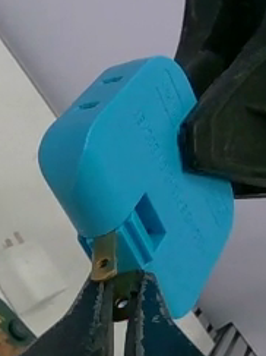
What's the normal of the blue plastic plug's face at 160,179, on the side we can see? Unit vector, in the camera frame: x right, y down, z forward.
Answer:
[0.77, -0.12, -0.62]
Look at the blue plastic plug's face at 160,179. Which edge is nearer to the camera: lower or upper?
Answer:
The lower edge
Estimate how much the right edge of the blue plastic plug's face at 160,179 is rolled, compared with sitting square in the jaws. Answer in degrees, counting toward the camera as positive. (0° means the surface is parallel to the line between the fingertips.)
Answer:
-53
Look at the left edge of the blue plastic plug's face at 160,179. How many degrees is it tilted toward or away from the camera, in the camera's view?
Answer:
Toward the camera by 54°
